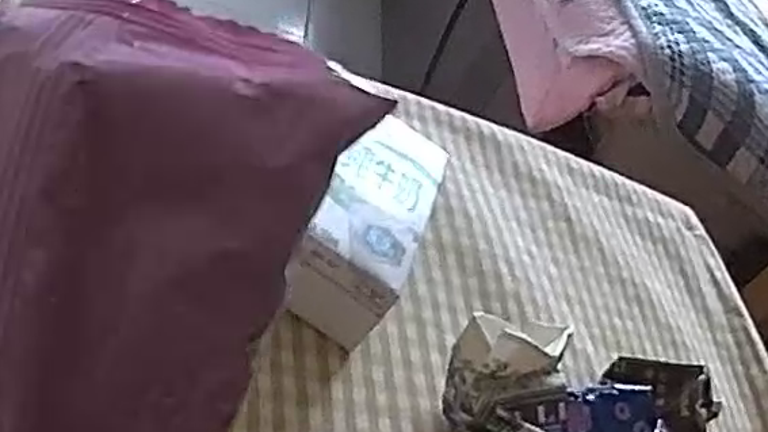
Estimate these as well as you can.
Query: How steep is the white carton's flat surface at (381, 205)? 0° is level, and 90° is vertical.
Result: 3 deg
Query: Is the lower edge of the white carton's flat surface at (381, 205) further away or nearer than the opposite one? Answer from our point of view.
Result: nearer
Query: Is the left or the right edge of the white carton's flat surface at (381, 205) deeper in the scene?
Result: the right edge
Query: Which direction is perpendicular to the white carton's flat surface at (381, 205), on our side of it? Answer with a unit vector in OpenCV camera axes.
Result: [0.52, -0.63, -0.58]
